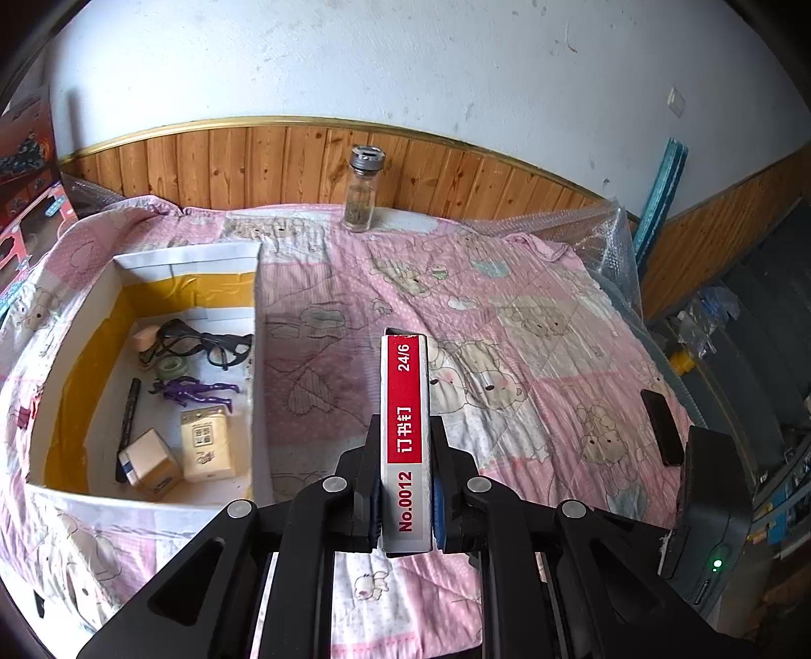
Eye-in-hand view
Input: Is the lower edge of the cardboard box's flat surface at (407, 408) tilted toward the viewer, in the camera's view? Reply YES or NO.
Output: YES
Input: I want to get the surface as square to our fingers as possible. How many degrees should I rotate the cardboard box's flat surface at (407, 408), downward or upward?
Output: Turn it downward by 38°.
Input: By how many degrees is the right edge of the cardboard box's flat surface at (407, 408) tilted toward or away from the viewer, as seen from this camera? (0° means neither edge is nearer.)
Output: Away from the viewer by 2°.
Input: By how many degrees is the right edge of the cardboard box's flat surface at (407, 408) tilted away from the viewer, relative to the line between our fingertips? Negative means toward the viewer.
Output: 1
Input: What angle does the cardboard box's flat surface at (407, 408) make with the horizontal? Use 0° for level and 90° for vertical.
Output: 24°.
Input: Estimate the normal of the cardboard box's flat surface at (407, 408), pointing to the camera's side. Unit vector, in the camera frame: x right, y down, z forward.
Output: (0.03, -0.42, -0.91)
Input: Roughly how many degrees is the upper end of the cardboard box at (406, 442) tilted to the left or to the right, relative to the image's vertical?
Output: To the left by 1°.
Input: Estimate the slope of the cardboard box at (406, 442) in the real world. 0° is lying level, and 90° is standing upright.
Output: 23°.
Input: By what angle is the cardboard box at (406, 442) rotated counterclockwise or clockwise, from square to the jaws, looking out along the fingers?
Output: Counterclockwise by 1°.
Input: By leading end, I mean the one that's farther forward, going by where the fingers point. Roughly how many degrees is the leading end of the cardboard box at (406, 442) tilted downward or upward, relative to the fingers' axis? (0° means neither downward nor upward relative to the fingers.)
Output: Upward by 55°.
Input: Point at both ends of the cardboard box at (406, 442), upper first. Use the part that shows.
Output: (404, 329) and (408, 553)
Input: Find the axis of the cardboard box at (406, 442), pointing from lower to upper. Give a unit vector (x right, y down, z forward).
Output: (-0.02, -0.92, 0.38)
